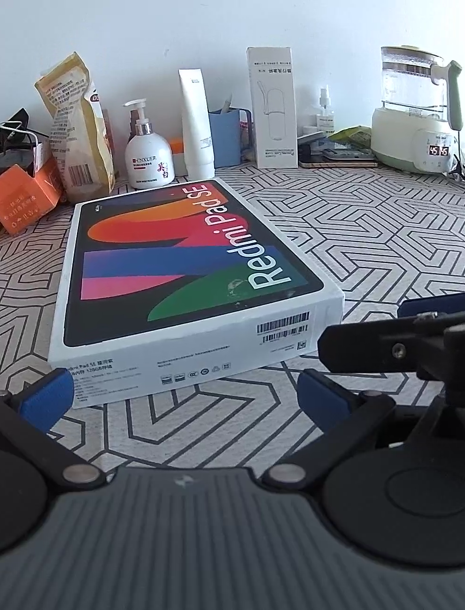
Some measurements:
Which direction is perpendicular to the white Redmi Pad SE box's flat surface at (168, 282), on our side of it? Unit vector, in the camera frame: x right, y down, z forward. [-0.03, -0.80, -0.60]
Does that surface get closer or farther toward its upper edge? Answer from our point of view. farther
